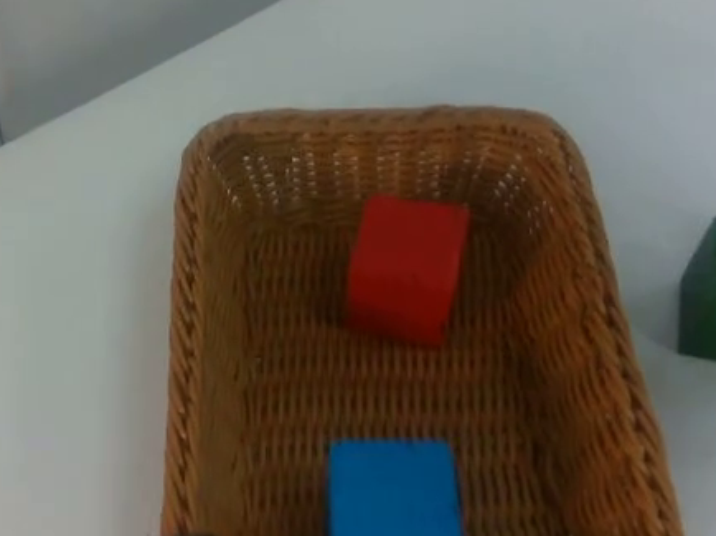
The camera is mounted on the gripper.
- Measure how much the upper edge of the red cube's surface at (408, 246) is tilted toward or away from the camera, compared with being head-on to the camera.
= away from the camera by 38 degrees
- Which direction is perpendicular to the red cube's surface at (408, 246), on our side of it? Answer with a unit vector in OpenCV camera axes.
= x=0.05, y=-0.60, z=-0.80
